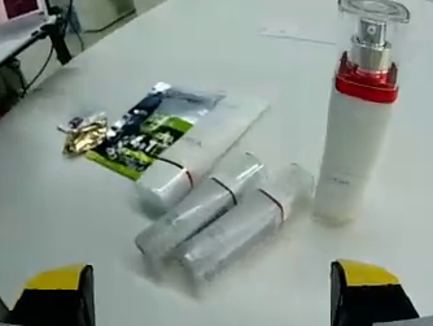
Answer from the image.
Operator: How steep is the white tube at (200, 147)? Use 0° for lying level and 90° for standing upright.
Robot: 8°
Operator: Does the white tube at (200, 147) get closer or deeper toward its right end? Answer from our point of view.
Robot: deeper
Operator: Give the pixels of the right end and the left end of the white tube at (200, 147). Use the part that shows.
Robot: (256, 92) and (144, 203)
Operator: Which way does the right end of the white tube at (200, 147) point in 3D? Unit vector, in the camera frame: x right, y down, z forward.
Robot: [0.53, -0.59, 0.62]
